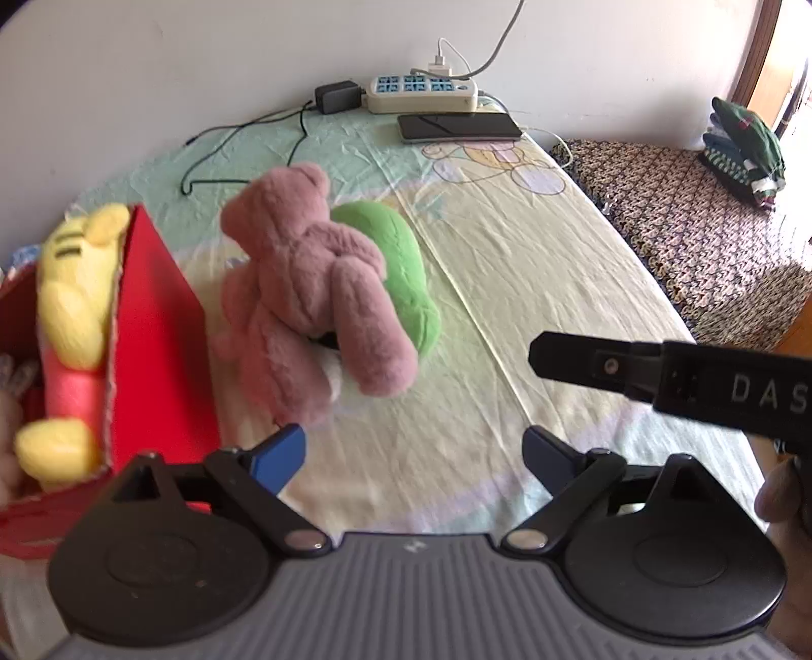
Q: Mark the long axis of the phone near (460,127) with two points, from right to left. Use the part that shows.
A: (521,126) and (398,131)
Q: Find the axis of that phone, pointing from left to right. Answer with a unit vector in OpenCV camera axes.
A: x=0.99, y=-0.15, z=0.05
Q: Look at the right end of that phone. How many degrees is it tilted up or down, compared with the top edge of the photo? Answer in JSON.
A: {"direction": "up", "degrees": 2}
